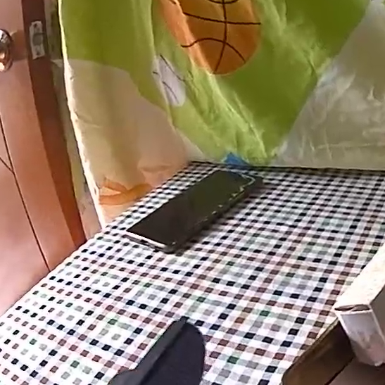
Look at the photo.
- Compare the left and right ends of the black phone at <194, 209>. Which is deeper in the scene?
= The right end
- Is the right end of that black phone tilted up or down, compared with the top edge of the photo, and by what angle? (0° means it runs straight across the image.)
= Up by 33°
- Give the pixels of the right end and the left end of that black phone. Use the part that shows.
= <254, 171> and <134, 248>
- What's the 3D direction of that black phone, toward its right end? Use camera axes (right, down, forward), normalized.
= (0.72, -0.42, 0.55)
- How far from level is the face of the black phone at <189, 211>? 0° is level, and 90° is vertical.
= 1°
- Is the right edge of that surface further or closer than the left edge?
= Closer
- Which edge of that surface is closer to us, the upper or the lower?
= The lower edge
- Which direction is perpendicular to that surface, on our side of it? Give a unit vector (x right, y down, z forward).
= (-0.20, -0.89, -0.41)
